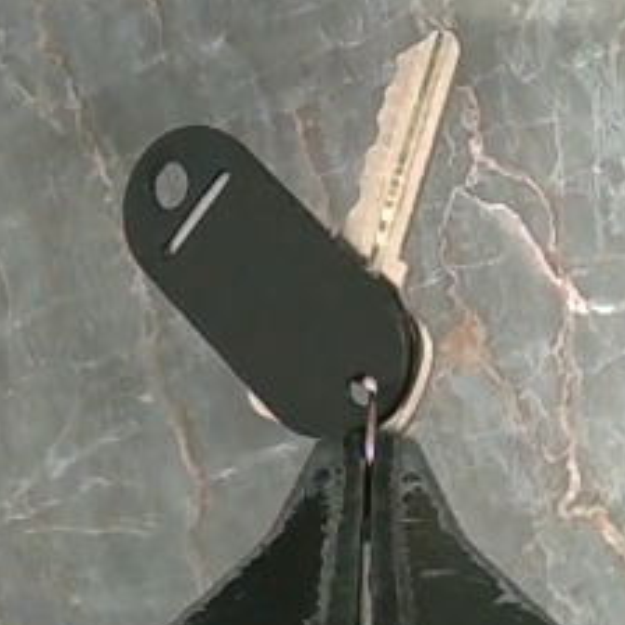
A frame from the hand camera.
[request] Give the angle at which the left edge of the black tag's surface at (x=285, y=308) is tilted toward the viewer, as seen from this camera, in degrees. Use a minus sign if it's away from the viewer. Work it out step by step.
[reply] Normal (right, down, forward): x=-0.43, y=-0.12, z=-0.89
Result: -27
